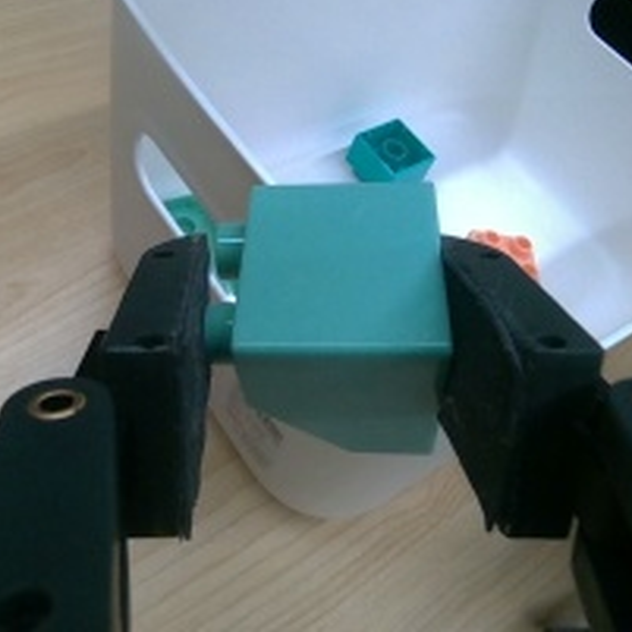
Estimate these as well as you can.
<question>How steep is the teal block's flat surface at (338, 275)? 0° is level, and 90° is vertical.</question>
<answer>17 degrees</answer>
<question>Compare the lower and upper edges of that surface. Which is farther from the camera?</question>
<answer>The upper edge</answer>
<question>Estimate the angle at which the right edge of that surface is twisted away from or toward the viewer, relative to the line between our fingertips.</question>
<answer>Toward the viewer by 5 degrees</answer>
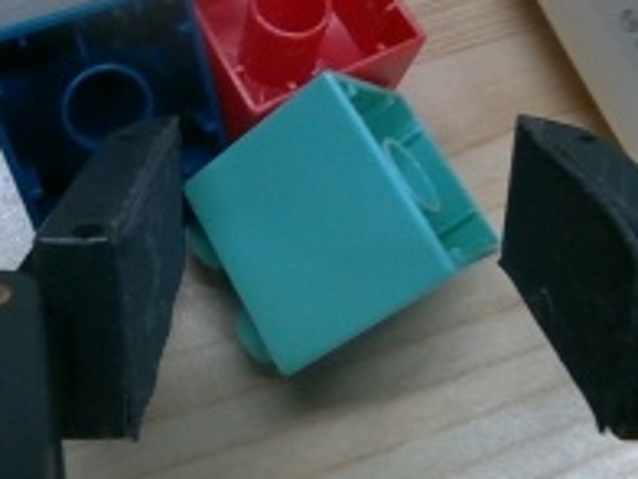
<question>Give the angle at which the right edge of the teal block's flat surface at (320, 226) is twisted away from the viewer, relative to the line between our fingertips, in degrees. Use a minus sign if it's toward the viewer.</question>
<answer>-30</answer>
